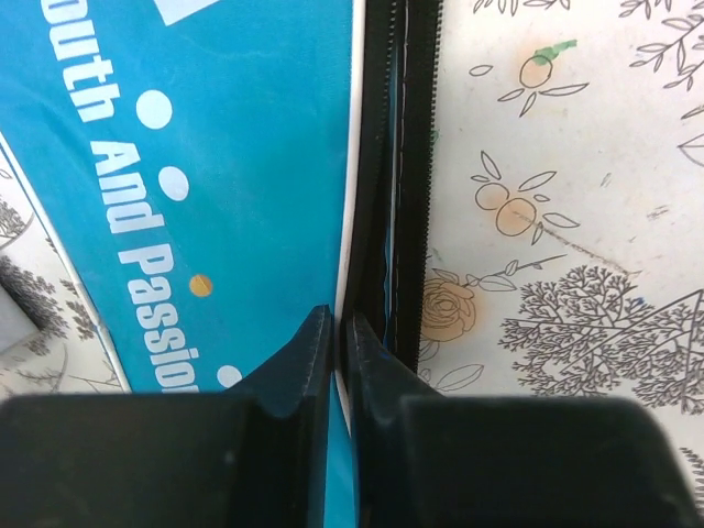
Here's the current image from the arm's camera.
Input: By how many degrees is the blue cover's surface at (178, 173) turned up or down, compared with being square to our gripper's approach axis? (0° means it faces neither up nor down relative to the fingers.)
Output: 28° up
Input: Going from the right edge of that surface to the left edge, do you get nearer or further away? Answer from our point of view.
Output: further away
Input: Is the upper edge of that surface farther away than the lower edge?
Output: no
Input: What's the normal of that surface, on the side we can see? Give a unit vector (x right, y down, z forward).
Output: [-0.13, 0.37, -0.92]
